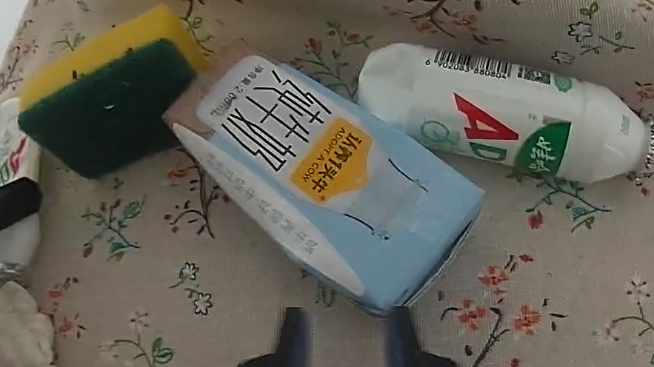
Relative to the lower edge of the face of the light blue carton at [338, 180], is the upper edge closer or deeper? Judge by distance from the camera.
Deeper
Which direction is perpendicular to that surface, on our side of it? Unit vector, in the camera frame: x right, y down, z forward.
x=-0.11, y=-0.34, z=-0.93
